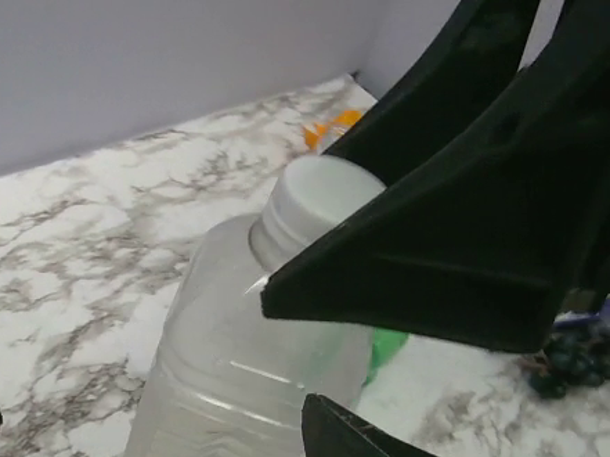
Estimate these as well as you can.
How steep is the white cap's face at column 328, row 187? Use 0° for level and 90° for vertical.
8 degrees.
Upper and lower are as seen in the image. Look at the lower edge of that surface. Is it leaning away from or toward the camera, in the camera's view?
Toward.
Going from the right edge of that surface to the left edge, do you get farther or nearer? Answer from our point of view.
Nearer.
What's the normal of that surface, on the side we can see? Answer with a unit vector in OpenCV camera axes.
[0.33, -0.78, -0.53]
